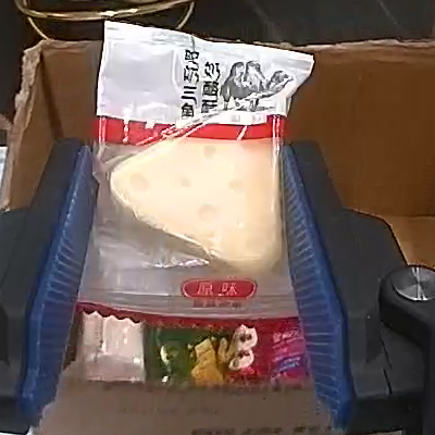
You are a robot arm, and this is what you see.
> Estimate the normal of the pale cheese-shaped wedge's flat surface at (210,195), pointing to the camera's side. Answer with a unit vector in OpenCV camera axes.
(0.01, -0.29, -0.96)
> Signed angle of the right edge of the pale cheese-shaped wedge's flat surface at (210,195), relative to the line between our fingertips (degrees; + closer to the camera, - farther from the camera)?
3
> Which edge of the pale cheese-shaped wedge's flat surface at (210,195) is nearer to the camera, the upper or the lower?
Lower
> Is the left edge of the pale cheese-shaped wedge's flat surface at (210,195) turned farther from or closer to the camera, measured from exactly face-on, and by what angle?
0 degrees
